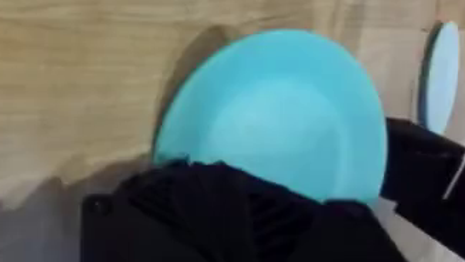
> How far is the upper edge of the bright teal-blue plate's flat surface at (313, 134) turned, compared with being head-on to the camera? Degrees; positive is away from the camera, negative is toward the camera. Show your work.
Normal (right, down, forward): x=0.47, y=0.16, z=-0.87
Result: -12
